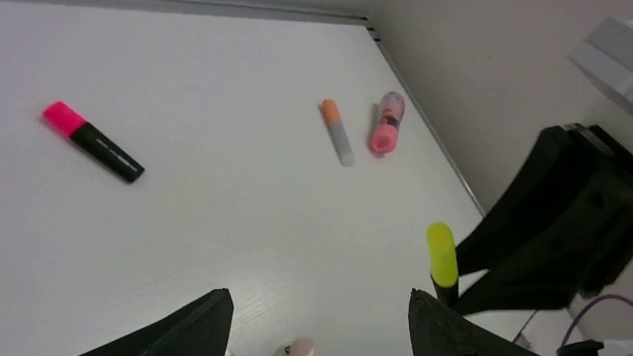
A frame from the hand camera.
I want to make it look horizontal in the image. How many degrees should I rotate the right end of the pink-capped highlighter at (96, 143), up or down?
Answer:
Turn it 38° up
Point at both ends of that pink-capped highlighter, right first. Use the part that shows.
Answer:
(138, 176) and (49, 106)
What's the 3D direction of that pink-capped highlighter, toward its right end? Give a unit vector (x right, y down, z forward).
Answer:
(0.74, 0.66, 0.12)
